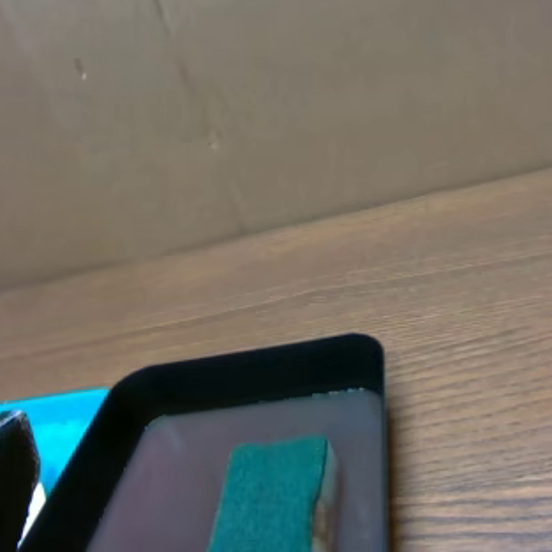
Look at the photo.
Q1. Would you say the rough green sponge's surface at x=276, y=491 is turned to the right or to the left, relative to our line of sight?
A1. left

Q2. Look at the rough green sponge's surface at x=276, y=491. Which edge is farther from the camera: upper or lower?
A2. upper

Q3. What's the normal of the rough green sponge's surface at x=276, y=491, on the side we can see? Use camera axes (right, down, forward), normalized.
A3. (-0.30, -0.84, -0.46)

